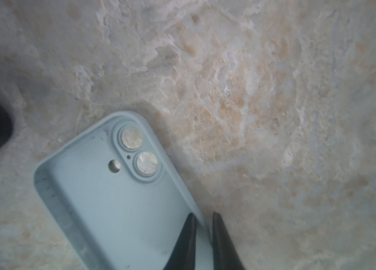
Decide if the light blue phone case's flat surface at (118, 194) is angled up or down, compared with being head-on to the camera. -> Down.
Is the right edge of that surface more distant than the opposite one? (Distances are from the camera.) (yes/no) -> No.
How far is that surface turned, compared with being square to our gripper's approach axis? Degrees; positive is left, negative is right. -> 1
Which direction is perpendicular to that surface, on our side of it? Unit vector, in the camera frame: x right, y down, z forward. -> [-0.11, 0.08, -0.99]
